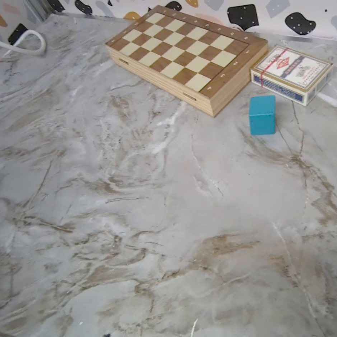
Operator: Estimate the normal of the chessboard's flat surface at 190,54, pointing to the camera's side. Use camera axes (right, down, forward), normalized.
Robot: x=-0.37, y=-0.59, z=-0.72
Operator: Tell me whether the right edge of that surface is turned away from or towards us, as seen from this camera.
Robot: Towards
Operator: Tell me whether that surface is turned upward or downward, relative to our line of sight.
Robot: Up
